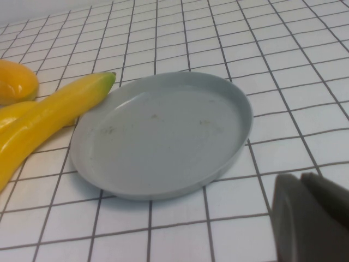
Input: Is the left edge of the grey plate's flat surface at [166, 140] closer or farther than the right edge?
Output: farther
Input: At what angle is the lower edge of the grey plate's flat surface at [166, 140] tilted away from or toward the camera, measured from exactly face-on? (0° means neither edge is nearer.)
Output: 48 degrees toward
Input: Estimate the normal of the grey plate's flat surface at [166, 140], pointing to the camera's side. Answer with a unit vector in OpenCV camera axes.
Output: [-0.19, -0.74, -0.64]
